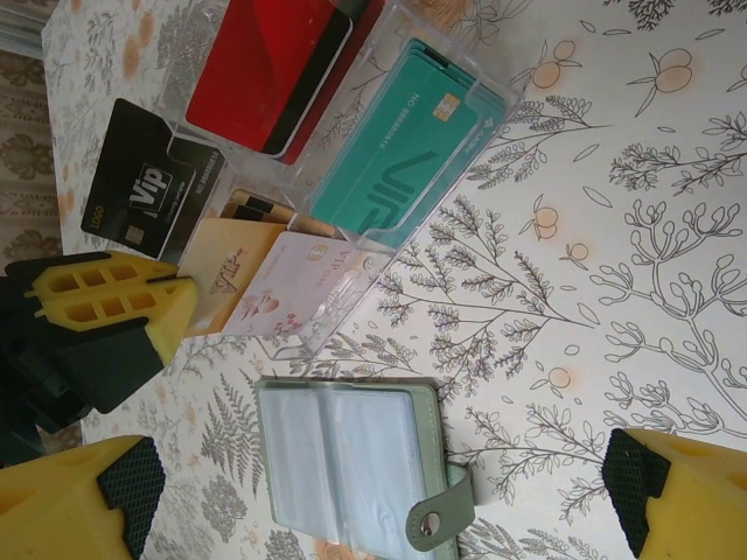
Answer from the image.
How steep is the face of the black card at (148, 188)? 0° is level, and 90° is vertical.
52 deg
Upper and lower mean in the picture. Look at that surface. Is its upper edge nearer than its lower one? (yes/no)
yes
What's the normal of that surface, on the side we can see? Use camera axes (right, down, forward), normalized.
[0.06, 0.58, -0.82]
